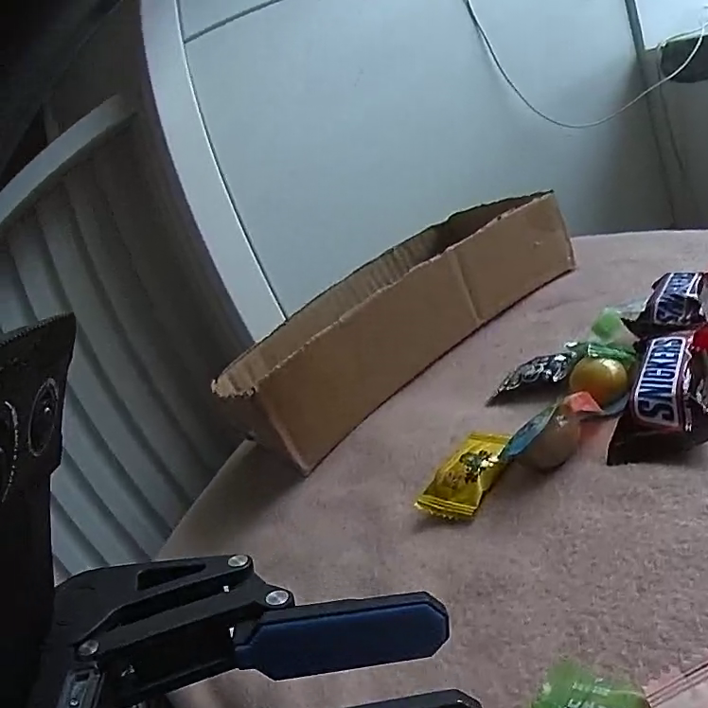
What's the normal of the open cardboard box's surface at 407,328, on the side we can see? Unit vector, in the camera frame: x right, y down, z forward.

x=0.42, y=0.10, z=-0.90

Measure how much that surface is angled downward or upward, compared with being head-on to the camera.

Down by 5°.

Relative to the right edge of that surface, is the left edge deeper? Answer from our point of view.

Nope.

